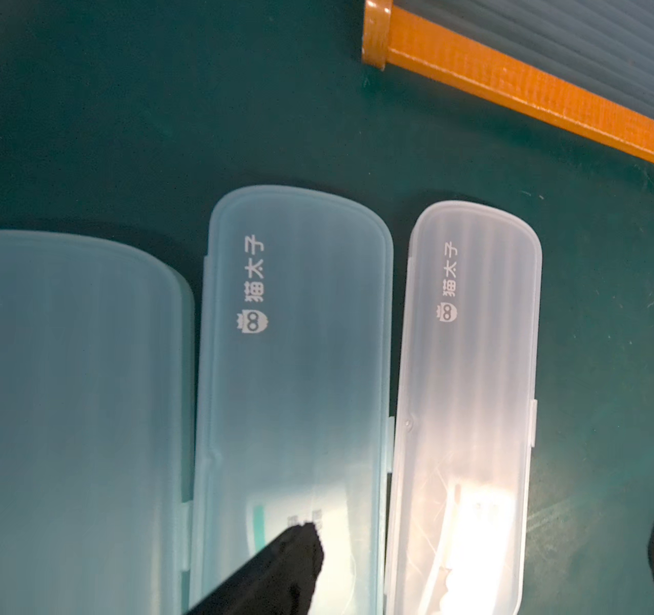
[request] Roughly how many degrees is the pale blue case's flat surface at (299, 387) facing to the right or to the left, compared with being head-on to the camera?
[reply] 4 degrees left.
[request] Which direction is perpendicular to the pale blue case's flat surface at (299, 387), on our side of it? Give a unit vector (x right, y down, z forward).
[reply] (-0.01, -0.05, -1.00)
